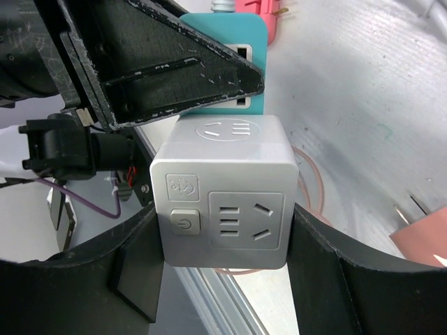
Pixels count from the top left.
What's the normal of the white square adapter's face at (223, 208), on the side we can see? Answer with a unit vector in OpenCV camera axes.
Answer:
(-0.06, 0.40, -0.91)
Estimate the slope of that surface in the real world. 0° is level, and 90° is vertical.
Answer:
45 degrees.
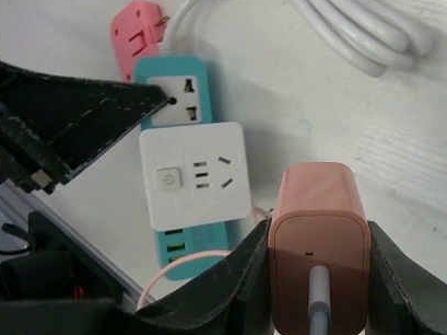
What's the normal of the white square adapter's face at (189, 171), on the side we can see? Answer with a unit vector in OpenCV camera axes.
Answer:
(0.04, 0.02, -1.00)
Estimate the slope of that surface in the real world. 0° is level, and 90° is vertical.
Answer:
51 degrees.
